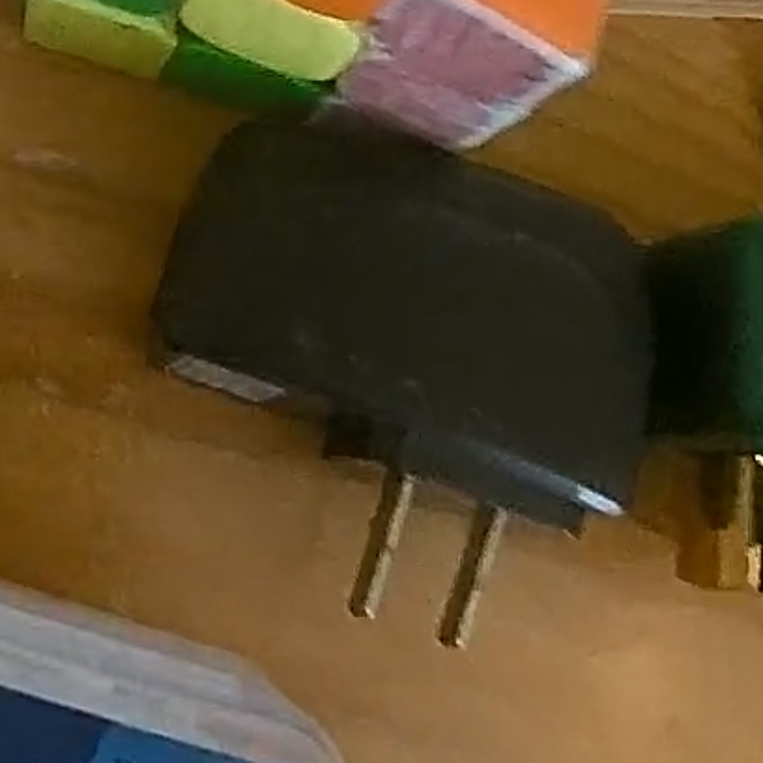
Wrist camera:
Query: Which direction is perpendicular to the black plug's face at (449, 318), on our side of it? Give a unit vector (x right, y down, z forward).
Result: x=0.31, y=-0.11, z=-0.94
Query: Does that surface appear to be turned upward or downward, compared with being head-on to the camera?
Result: Up
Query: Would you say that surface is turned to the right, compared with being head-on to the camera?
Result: Yes
